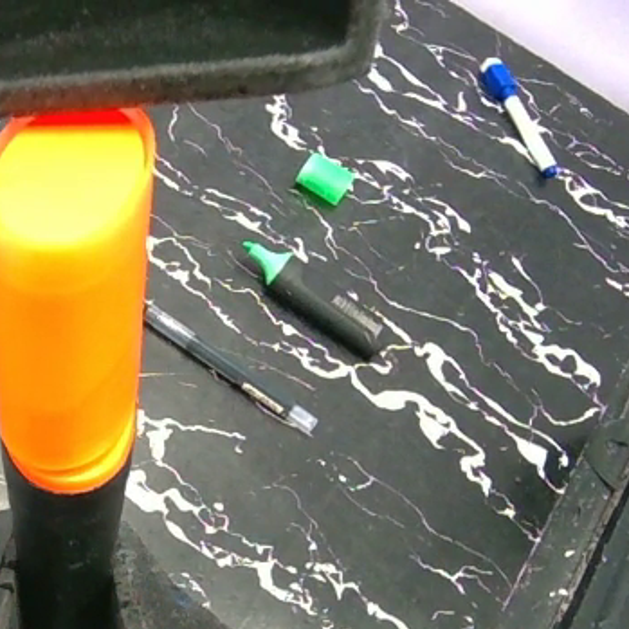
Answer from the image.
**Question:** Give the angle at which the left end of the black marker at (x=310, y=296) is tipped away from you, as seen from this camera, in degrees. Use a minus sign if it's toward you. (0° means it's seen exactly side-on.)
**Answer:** 0

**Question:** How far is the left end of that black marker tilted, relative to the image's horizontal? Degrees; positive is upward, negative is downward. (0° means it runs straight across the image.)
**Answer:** 36

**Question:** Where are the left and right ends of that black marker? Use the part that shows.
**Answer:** (x=242, y=246) and (x=381, y=347)

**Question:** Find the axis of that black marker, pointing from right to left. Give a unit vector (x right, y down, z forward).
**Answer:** [-0.80, -0.61, -0.01]

